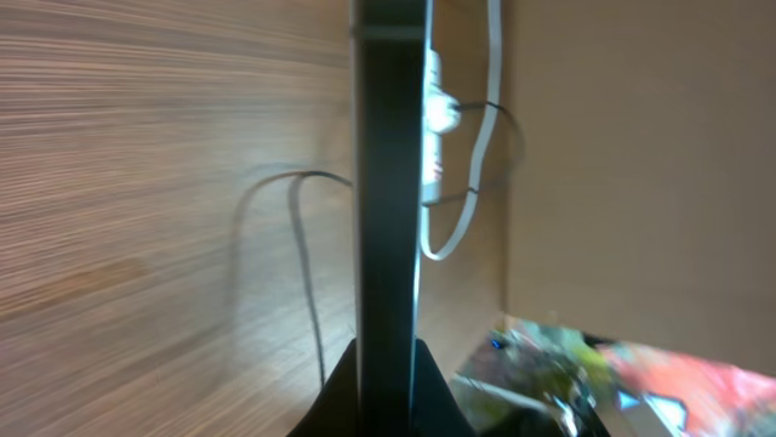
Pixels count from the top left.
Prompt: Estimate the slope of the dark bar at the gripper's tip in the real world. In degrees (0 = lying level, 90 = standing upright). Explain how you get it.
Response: Ends: lower column 389, row 436; upper column 388, row 0
Axis, upper to lower (right, down, forward): (0.00, 0.95, 0.33)
Up: (0.80, 0.11, -0.59)
Result: 5 deg

